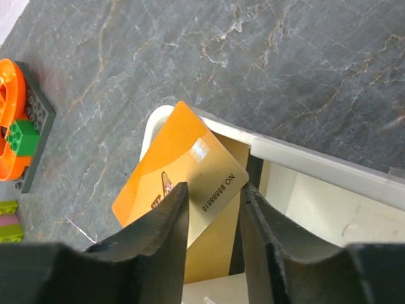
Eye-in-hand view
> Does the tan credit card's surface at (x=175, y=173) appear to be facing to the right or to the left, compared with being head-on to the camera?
Left
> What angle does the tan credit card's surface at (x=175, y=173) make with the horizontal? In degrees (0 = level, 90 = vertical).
7 deg
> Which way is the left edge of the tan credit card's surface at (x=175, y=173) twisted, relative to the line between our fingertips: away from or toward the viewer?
Away
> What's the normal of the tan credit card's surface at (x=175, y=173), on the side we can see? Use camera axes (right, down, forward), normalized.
[-0.55, 0.04, -0.84]
